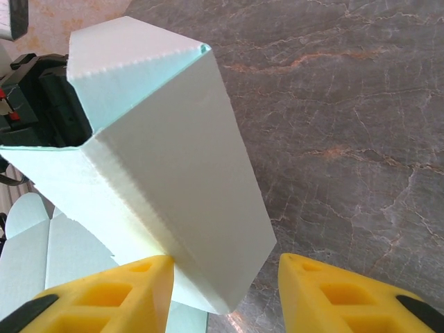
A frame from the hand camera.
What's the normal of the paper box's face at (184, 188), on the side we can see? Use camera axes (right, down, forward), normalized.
(0.70, 0.19, -0.68)
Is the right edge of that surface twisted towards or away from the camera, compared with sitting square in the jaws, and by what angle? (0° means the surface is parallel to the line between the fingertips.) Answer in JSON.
{"direction": "away", "degrees": 45}
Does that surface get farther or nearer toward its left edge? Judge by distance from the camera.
Nearer
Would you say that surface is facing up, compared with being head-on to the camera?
Nope
